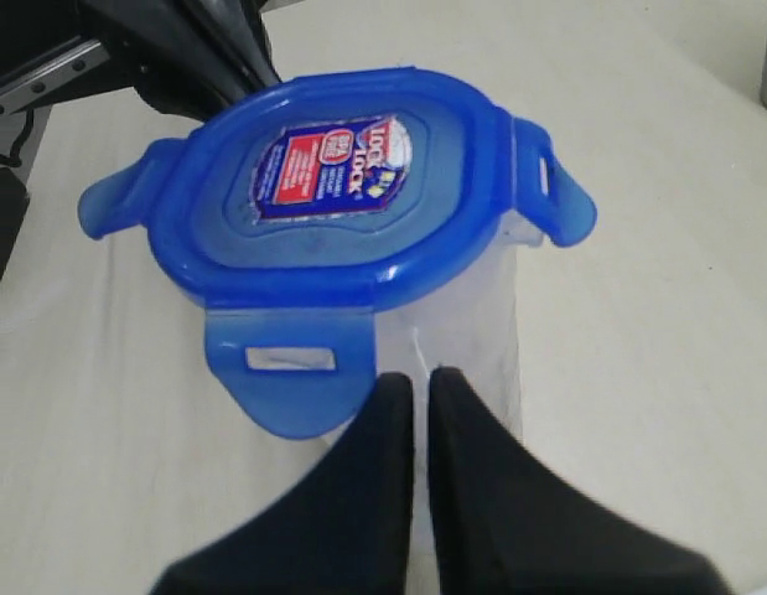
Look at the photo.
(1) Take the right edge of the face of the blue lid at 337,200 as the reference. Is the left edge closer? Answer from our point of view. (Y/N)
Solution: N
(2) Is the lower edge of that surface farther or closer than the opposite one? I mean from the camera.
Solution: closer
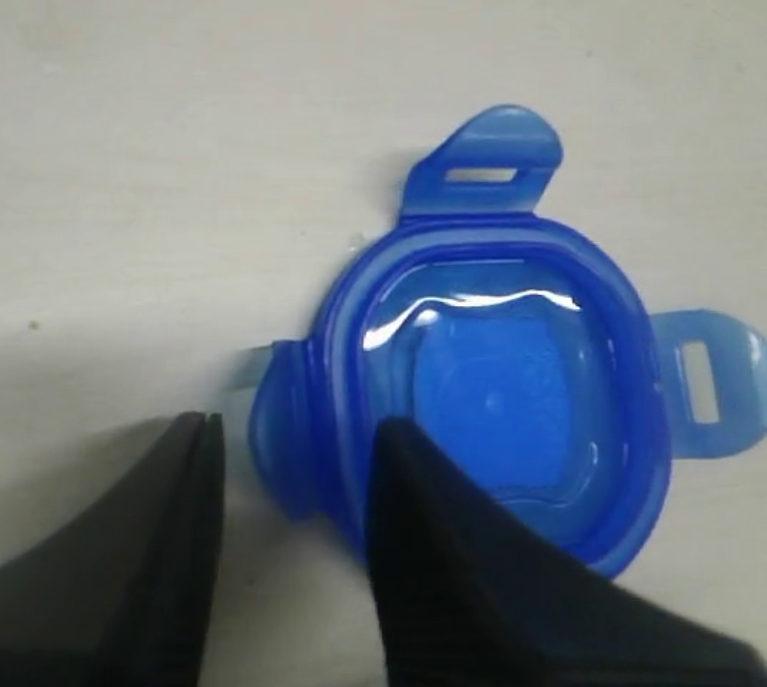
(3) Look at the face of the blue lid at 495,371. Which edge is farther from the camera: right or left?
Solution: the right edge
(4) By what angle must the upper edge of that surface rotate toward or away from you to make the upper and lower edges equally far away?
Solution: turn it 5° toward me
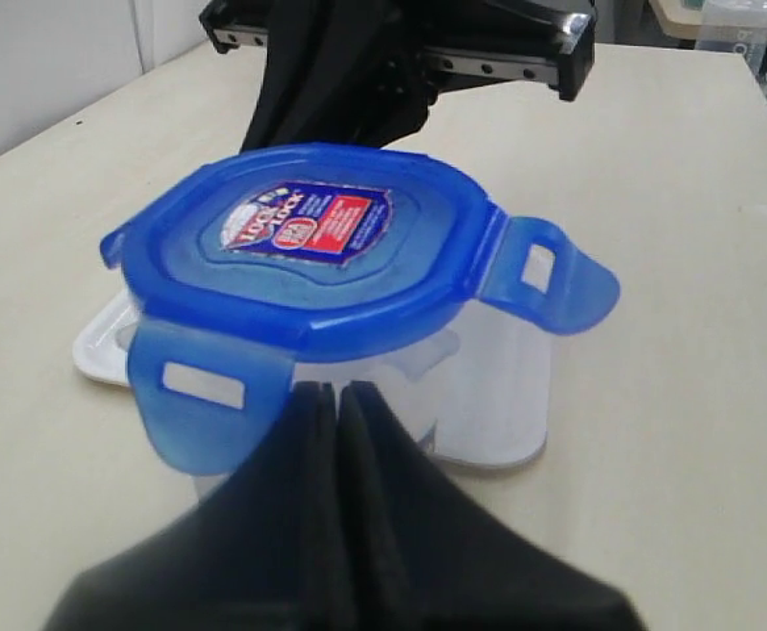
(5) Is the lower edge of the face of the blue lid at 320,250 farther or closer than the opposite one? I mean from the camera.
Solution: closer
